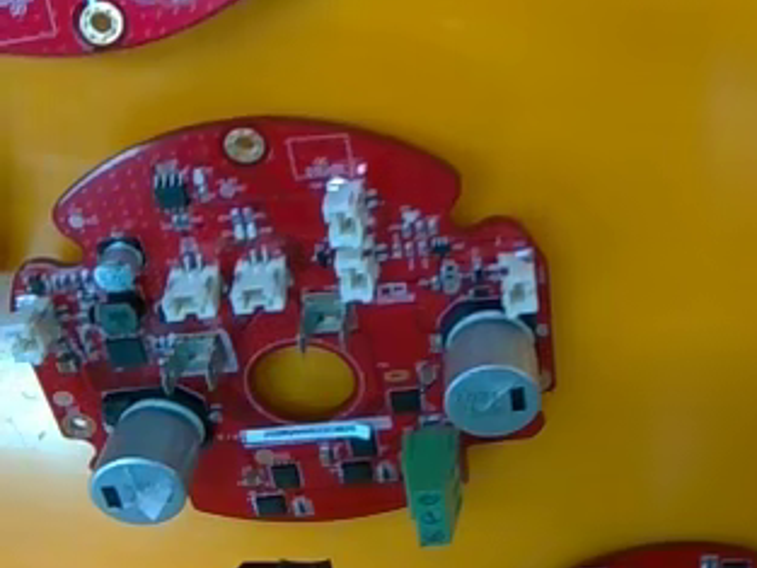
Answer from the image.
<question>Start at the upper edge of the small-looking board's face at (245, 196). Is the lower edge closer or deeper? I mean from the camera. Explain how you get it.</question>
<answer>Normal (right, down, forward): [-0.05, 0.60, -0.80]
Result: deeper</answer>
